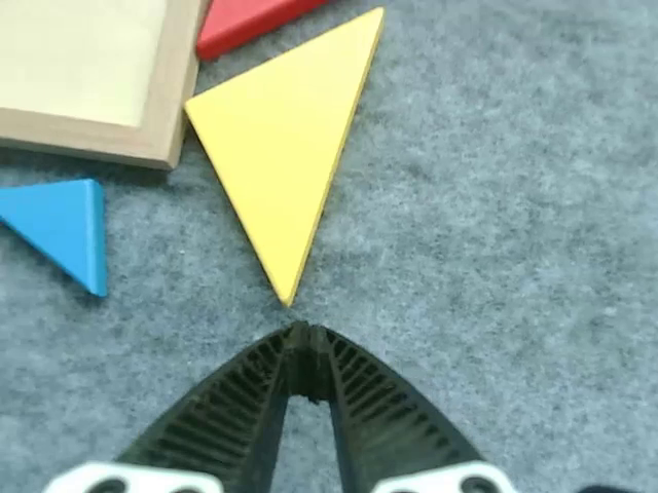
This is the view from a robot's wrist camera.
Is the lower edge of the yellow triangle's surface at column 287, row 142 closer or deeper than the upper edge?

closer

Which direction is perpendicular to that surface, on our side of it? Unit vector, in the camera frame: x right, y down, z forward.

[-0.02, -0.17, -0.99]

